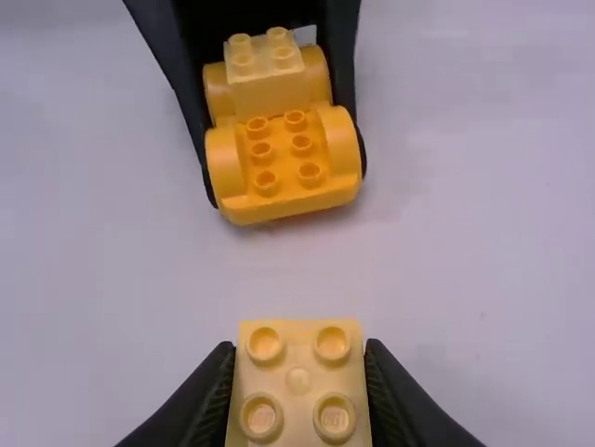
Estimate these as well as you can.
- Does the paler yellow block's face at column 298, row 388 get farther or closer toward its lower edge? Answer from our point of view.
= Closer
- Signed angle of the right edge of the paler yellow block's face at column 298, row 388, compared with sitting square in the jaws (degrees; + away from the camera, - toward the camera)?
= -2
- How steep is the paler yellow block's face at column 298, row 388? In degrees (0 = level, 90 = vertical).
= 4°
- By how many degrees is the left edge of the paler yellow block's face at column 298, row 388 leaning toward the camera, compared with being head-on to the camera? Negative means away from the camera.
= -2
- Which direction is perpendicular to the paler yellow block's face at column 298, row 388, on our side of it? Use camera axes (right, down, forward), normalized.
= (-0.04, -0.54, -0.84)
